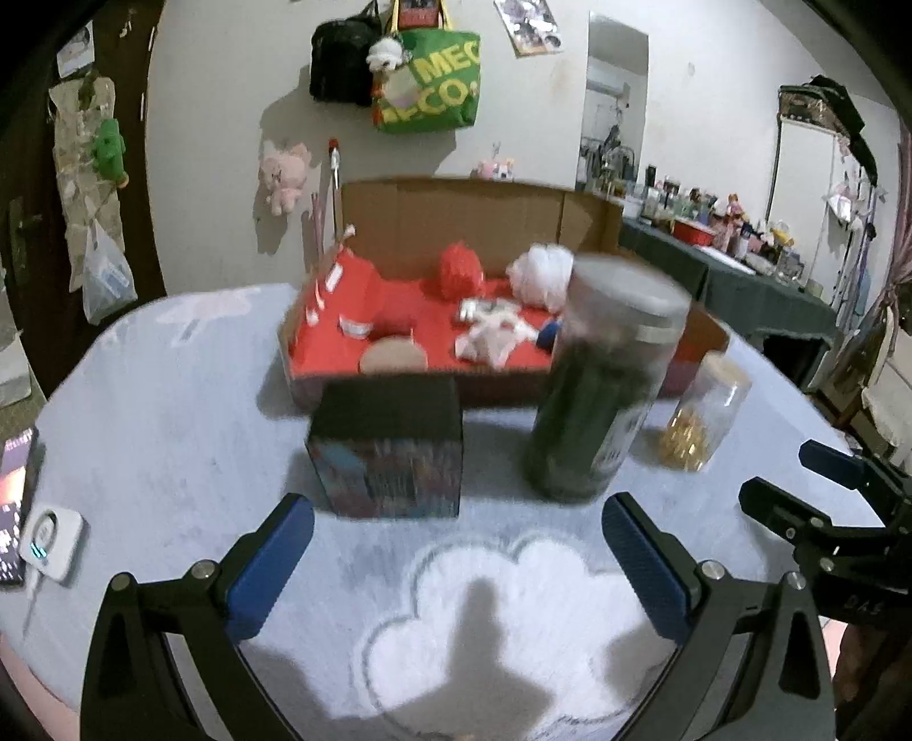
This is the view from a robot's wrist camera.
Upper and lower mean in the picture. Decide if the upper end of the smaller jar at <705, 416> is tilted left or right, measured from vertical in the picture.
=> Right.
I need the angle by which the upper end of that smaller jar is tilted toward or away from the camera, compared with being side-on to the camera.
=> Toward by 27 degrees.
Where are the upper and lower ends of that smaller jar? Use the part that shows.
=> <731, 359> and <675, 470>
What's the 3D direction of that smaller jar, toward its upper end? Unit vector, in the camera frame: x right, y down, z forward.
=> x=0.05, y=-0.85, z=-0.52
